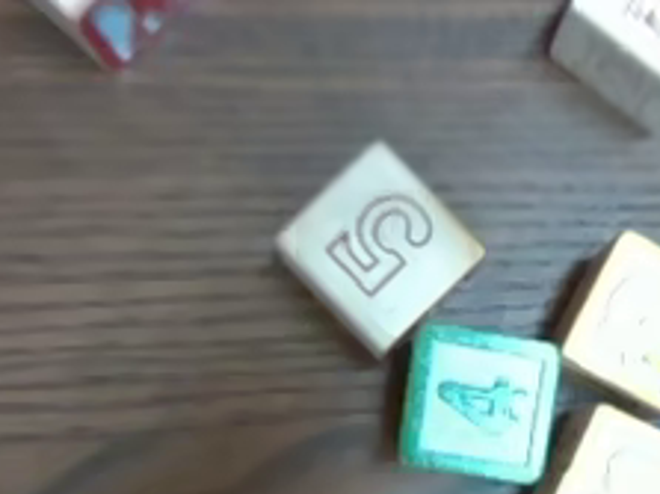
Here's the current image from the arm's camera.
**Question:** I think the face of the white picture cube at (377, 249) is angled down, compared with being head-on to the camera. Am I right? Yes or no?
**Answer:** No.

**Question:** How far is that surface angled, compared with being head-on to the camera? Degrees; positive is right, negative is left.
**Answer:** 0

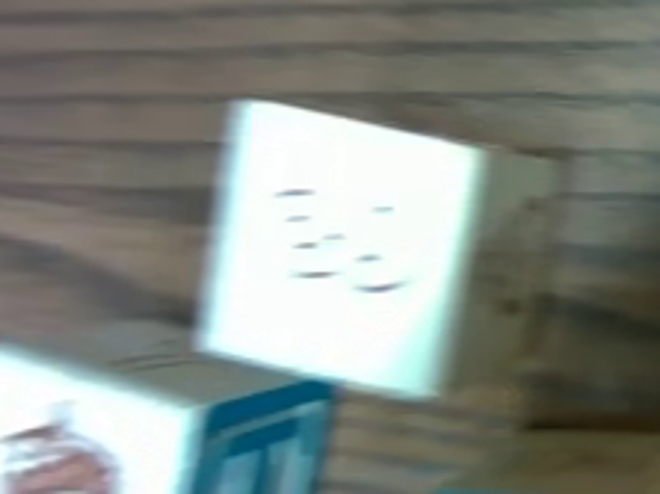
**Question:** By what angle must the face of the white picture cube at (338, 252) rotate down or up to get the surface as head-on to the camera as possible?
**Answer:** Turn it up by 2 degrees.

